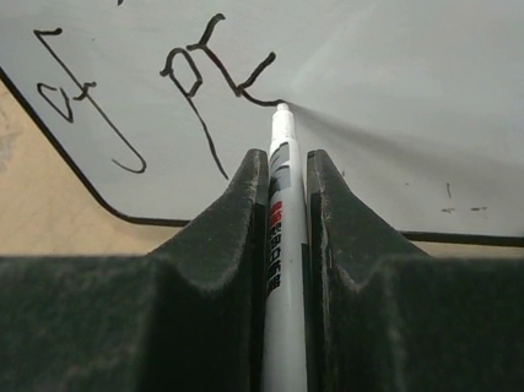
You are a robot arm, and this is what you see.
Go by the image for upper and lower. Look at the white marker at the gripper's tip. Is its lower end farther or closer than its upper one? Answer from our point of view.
closer
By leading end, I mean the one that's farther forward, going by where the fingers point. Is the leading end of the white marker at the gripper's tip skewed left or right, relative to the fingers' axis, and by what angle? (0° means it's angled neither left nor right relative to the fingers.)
1 degree left
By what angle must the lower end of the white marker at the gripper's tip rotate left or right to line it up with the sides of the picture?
0 degrees
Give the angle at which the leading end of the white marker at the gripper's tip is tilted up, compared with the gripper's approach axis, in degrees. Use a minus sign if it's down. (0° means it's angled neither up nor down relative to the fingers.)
-26
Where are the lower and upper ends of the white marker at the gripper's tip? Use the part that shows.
(288, 391) and (286, 104)
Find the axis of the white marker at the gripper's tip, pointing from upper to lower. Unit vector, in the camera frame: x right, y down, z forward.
(-0.04, 0.50, -0.86)
